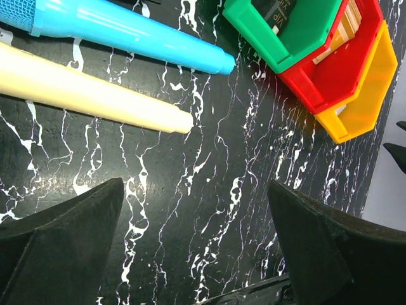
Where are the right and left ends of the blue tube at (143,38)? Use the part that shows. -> (234,65) and (30,5)
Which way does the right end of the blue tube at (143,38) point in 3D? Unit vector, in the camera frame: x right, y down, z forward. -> x=0.74, y=-0.03, z=0.67
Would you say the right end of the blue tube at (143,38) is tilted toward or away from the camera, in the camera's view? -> Away.
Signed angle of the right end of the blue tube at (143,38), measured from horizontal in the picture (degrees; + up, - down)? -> -16
